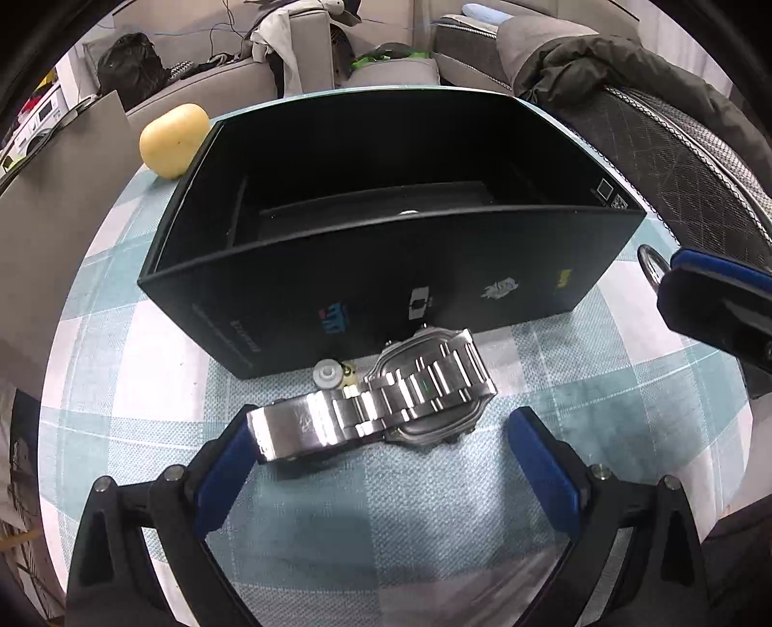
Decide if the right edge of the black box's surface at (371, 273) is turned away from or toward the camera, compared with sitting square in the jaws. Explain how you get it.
Normal (right, down, forward): x=0.22, y=0.82, z=-0.53
Line between the fingertips: x=1.00, y=0.01, z=0.01
Result: away
